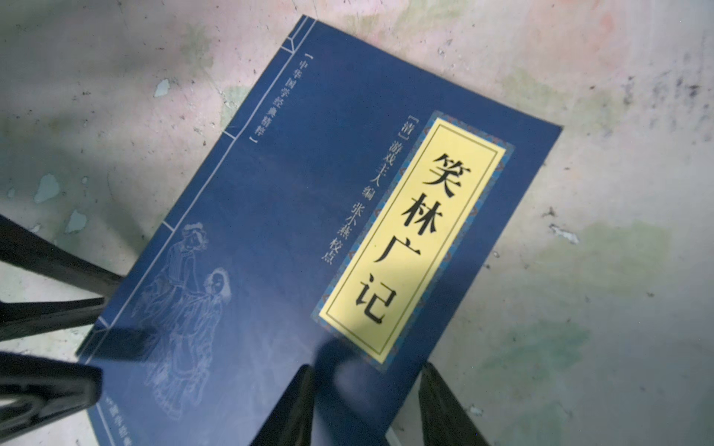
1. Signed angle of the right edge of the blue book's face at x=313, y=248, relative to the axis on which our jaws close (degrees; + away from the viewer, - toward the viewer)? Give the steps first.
Normal (right, down, forward): x=-0.17, y=-0.22, z=-0.96
Line between the fingertips: x=1.00, y=0.00, z=-0.01
Result: -9
